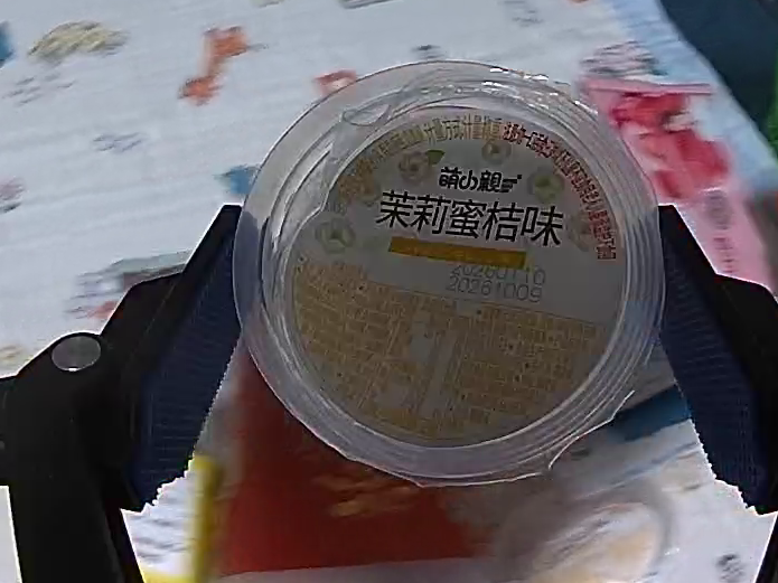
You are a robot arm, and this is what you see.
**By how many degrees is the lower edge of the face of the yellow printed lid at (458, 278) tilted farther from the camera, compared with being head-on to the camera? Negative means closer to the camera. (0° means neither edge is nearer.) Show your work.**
Normal (right, down, forward): x=-0.23, y=-0.11, z=-0.97
Result: -8

